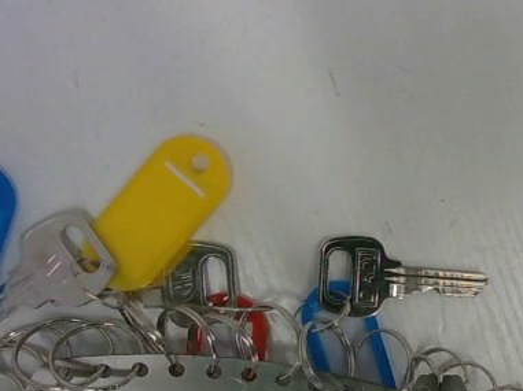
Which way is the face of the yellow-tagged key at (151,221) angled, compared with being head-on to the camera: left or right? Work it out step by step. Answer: Normal (right, down, forward): (-0.21, -0.08, -0.98)
Result: Left.
